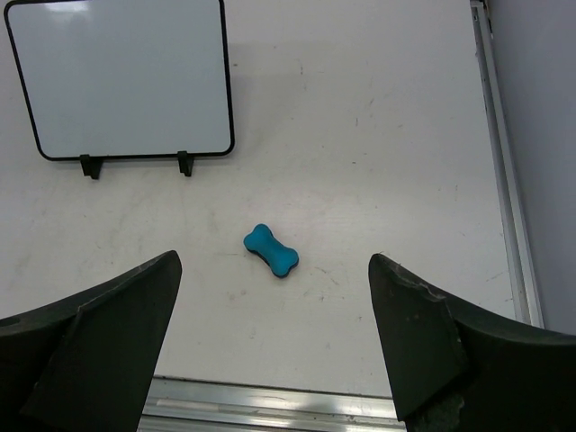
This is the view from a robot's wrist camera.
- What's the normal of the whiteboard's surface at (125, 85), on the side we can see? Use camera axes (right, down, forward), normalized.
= (-0.09, 0.30, -0.95)
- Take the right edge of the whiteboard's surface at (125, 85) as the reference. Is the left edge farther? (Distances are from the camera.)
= Yes.
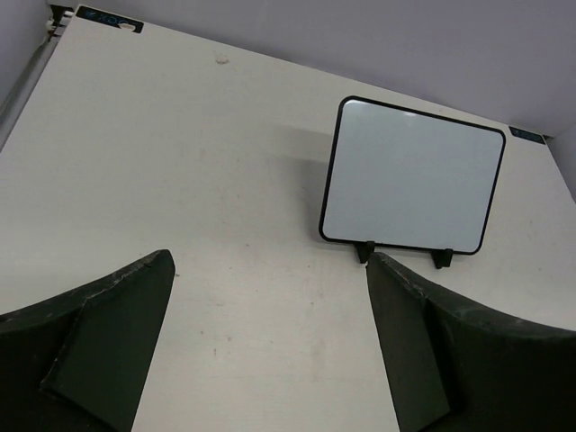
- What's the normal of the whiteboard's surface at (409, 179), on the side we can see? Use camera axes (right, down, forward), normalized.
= (0.26, 0.17, -0.95)
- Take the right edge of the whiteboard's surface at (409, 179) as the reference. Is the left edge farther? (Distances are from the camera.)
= No.
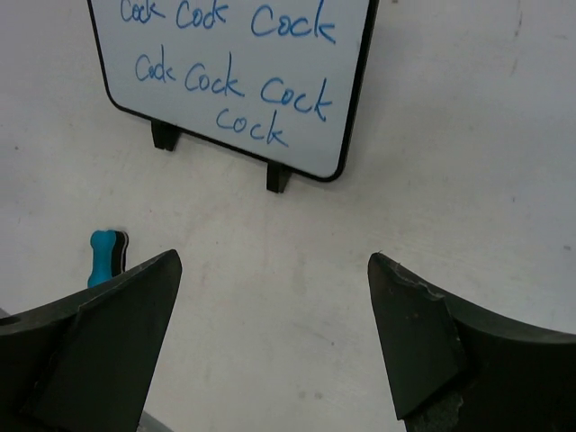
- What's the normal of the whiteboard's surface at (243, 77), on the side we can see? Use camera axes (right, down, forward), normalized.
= (-0.50, 0.47, -0.73)
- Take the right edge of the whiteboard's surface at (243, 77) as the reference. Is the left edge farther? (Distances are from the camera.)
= Yes.
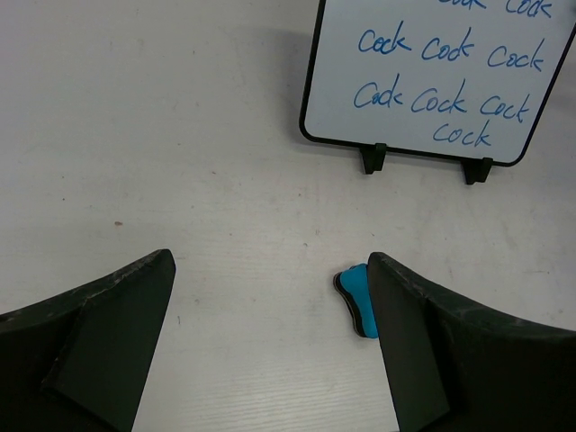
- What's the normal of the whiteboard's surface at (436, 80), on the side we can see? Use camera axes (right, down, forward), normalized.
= (0.21, 0.39, -0.90)
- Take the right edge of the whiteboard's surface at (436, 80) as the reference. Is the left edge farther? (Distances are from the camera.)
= No.
